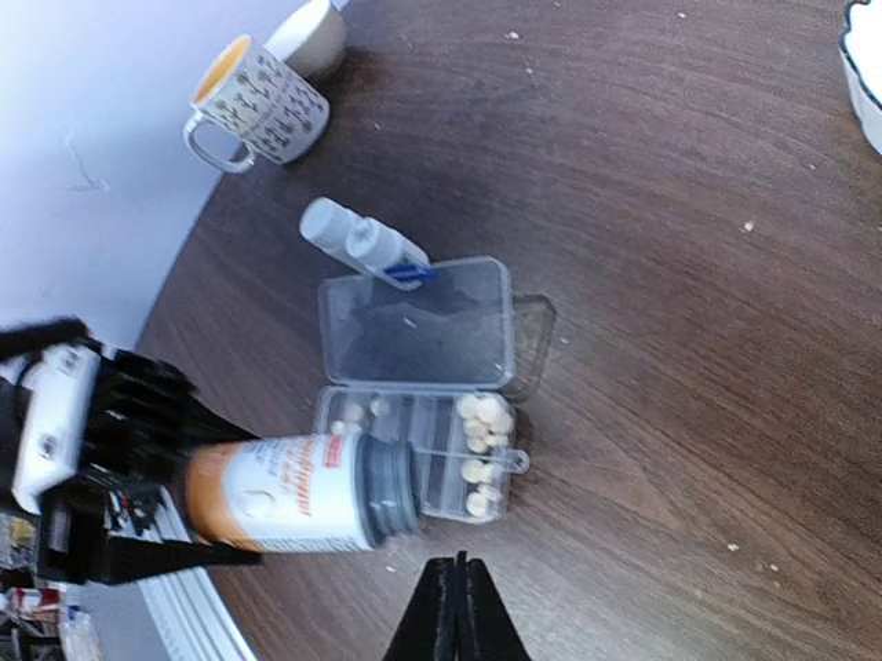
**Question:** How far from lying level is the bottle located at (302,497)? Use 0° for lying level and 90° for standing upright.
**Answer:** 29 deg

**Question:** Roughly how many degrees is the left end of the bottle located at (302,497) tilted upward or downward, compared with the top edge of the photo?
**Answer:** down by 2 deg

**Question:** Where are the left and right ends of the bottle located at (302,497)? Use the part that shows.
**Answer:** (185,497) and (419,490)

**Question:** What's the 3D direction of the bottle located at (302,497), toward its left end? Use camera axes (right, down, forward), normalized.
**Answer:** (-0.99, 0.11, 0.01)

